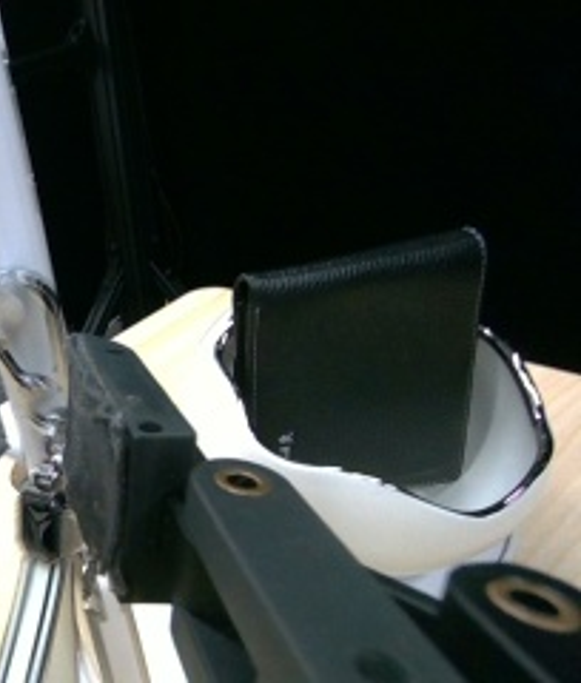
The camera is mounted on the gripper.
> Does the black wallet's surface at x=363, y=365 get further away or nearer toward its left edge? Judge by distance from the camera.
nearer
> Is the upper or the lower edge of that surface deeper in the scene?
the lower edge
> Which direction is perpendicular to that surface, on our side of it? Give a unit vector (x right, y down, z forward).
x=0.52, y=0.33, z=-0.79
